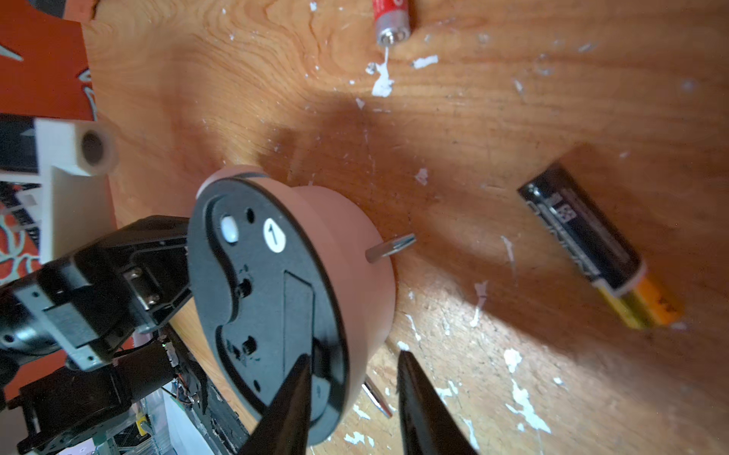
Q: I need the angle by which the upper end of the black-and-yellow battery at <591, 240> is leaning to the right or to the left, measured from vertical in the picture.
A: 39° to the left
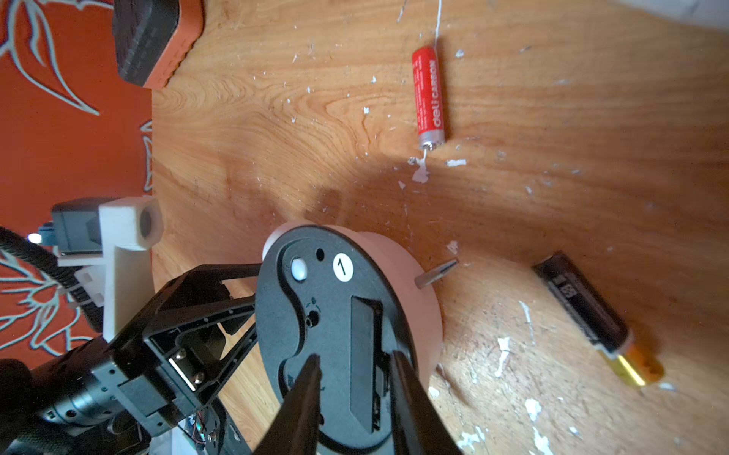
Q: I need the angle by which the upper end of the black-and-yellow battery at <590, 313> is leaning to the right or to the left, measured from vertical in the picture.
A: 39° to the left
